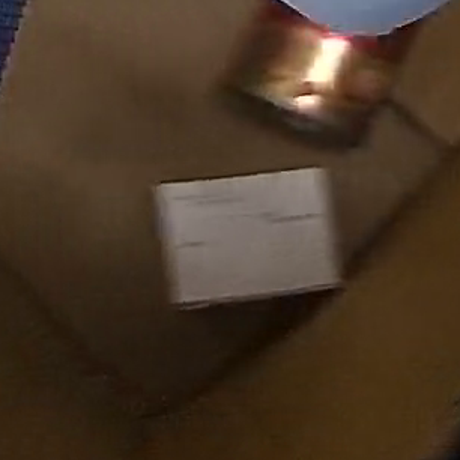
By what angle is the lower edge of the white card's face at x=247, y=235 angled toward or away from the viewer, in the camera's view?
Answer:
2° away
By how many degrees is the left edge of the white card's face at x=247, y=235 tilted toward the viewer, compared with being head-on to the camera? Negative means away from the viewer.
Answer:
4
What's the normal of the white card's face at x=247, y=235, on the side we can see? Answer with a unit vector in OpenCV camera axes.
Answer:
(0.05, 0.02, -1.00)
